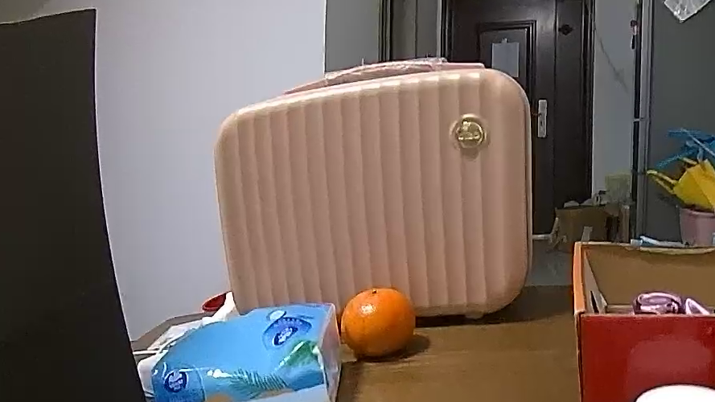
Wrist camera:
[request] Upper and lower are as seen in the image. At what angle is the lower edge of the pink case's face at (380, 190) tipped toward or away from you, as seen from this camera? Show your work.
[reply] Normal (right, down, forward): (-0.30, 0.12, -0.95)
Result: 6 deg away
